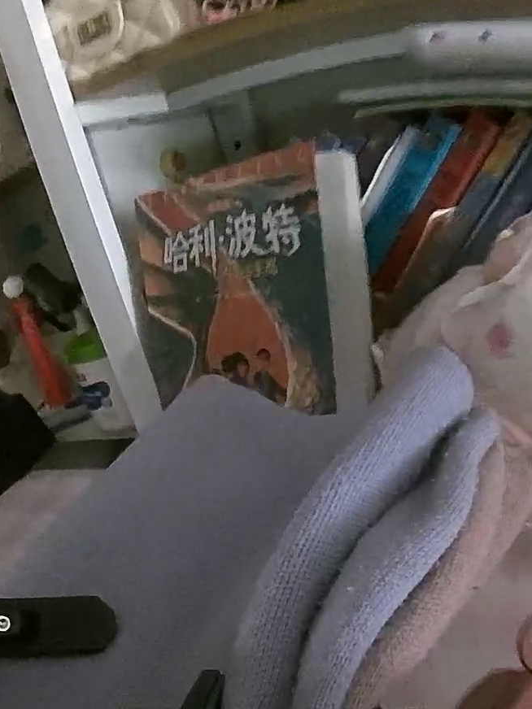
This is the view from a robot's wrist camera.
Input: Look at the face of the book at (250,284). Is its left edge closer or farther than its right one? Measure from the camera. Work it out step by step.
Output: Normal (right, down, forward): (-0.65, 0.15, -0.75)
Result: Farther
